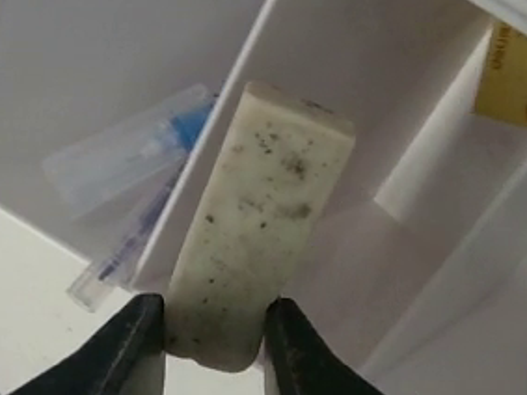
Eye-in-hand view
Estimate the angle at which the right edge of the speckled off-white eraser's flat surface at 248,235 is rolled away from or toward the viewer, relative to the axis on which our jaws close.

4 degrees toward the viewer.

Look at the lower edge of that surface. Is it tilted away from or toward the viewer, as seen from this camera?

Away from the viewer.

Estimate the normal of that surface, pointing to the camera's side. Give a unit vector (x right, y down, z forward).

x=-0.05, y=0.38, z=-0.93

